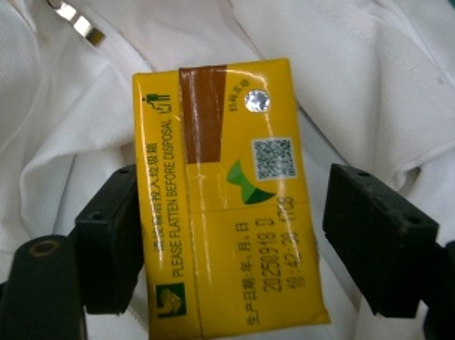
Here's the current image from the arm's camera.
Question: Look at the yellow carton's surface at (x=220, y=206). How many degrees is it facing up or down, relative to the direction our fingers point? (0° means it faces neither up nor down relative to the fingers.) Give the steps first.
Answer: Normal (right, down, forward): x=0.07, y=-0.15, z=-0.99
Fingers: x=-0.06, y=-0.33, z=0.94
Result: 28 deg up

